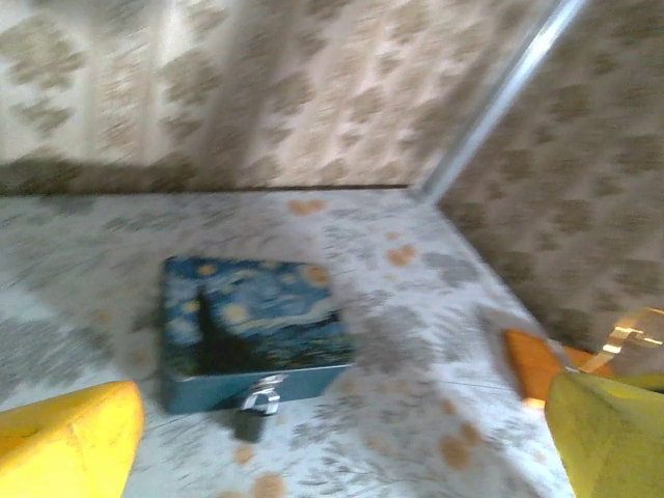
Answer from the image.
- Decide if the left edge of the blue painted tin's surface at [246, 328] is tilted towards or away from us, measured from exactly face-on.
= Towards
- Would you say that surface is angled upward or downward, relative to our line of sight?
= Up
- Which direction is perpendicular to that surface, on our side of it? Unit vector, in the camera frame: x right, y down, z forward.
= [0.42, -0.67, -0.61]
